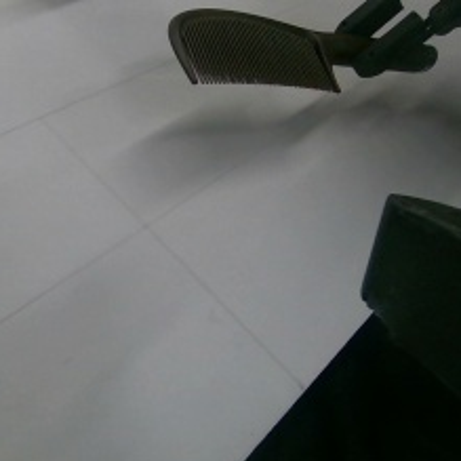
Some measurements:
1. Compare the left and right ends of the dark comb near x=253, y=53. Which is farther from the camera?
Right.
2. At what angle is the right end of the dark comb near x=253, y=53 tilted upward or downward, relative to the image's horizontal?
Down by 8°.
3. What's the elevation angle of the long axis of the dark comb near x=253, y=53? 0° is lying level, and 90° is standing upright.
8°.
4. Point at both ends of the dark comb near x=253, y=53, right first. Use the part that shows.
x=346, y=66 and x=166, y=42
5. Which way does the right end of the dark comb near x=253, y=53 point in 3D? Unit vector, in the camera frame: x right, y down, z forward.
[0.77, -0.06, 0.64]
